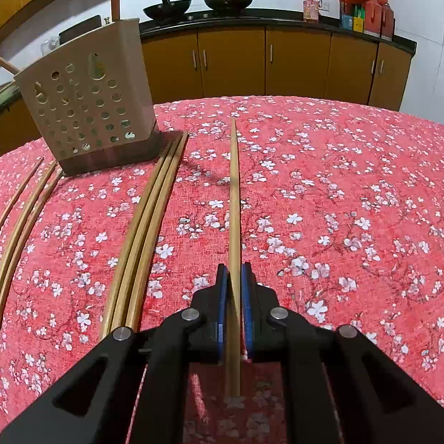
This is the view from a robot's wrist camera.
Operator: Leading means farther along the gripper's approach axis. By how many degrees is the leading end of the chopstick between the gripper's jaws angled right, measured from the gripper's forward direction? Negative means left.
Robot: 0
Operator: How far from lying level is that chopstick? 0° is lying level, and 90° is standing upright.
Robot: 1 degree.
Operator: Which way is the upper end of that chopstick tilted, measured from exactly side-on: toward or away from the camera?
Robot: Away.
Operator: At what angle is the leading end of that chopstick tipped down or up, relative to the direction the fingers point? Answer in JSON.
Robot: {"direction": "up", "degrees": 34}
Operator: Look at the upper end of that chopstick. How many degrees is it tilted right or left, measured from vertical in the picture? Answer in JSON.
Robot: {"direction": "none", "degrees": 0}
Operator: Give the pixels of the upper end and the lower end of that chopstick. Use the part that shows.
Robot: column 235, row 118 and column 234, row 396
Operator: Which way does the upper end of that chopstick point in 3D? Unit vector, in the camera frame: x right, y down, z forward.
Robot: (0.04, -0.78, 0.63)
